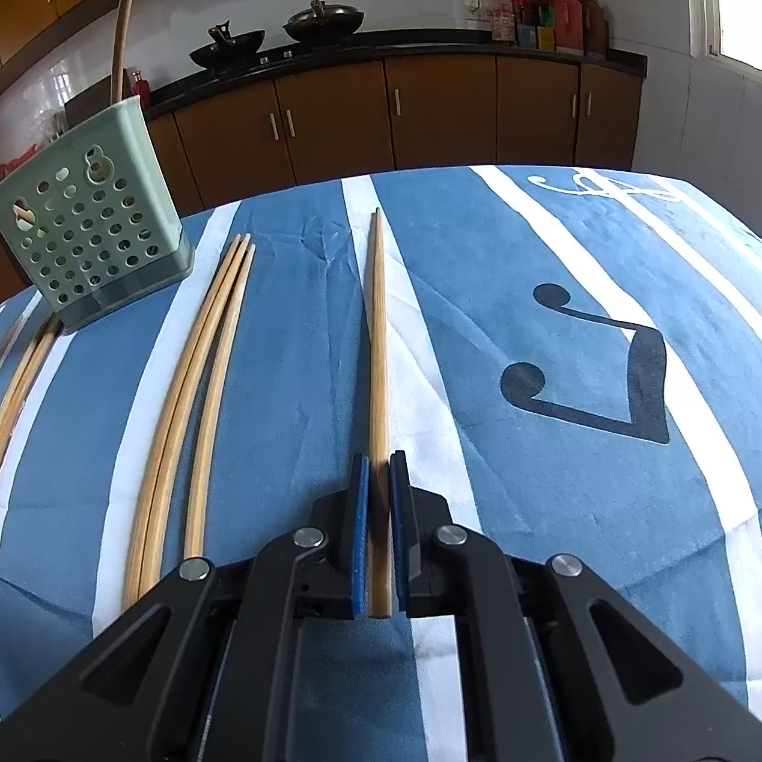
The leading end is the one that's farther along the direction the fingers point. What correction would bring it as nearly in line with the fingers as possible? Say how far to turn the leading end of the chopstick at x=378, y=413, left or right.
0°
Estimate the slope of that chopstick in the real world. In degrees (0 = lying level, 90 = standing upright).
2°
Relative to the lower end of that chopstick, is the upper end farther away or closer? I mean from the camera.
farther away
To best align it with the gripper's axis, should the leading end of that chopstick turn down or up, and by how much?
turn it down by 32°
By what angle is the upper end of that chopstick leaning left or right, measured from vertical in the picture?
0°
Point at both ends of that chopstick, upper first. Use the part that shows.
x=378, y=207 and x=380, y=617
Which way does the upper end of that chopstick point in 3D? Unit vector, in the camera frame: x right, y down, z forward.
x=-0.01, y=-0.75, z=0.66
